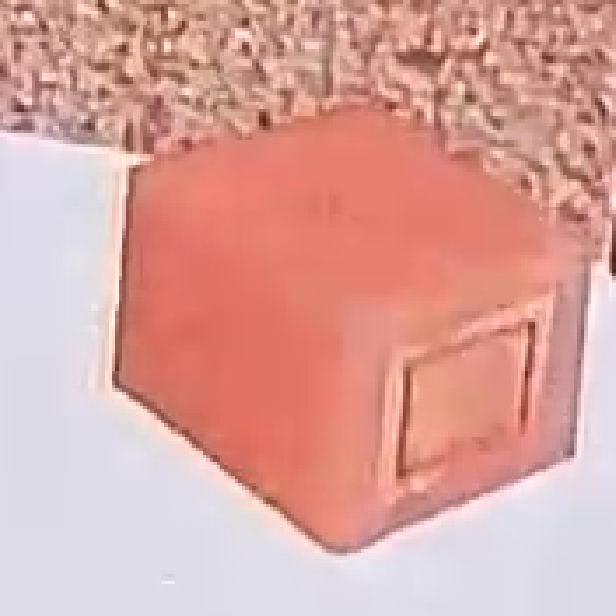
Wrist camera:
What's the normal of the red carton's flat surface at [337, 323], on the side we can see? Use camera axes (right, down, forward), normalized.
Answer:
(0.12, -0.45, -0.89)
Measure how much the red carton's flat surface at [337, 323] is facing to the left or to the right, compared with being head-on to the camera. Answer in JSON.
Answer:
{"direction": "right", "degrees": 9}
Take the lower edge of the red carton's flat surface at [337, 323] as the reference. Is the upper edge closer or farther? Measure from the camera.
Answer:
Farther
